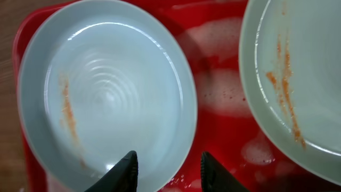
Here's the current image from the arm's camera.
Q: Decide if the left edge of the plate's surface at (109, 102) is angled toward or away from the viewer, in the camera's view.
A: away
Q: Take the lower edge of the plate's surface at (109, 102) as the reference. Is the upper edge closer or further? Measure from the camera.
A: closer
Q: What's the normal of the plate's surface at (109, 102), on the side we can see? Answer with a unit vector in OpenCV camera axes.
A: (-0.26, 0.08, -0.96)
